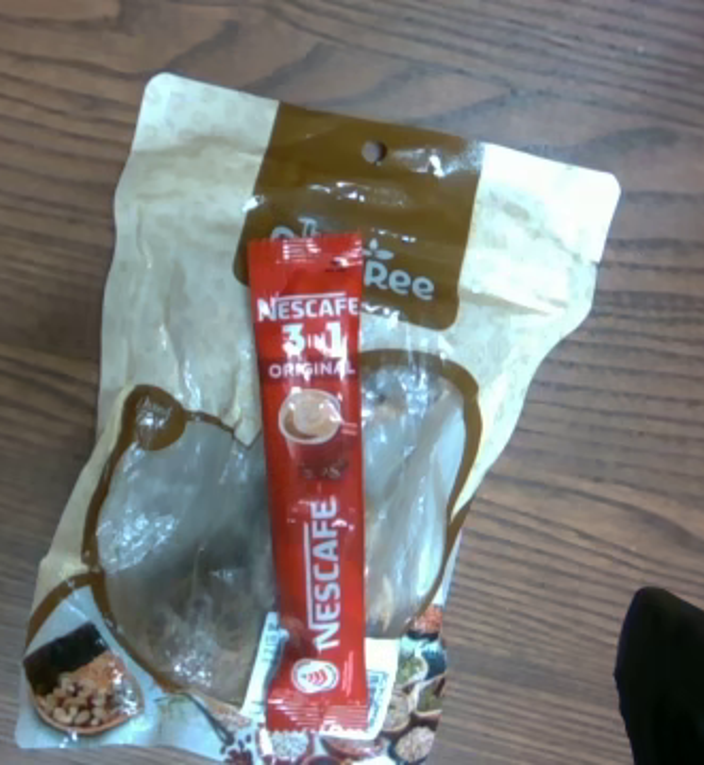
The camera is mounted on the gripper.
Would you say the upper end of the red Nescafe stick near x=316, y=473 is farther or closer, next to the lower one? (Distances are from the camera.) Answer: closer
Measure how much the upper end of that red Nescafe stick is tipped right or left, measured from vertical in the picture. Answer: 4 degrees left
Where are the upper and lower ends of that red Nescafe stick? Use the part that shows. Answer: x=300, y=237 and x=333, y=730
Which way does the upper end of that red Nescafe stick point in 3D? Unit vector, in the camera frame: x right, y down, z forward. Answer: [-0.06, -0.99, -0.13]
